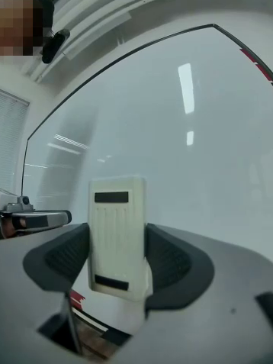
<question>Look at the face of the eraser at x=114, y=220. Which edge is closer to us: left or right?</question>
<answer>the right edge</answer>
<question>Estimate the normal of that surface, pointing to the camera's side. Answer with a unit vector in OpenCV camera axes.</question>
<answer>x=-0.13, y=-0.26, z=-0.96</answer>
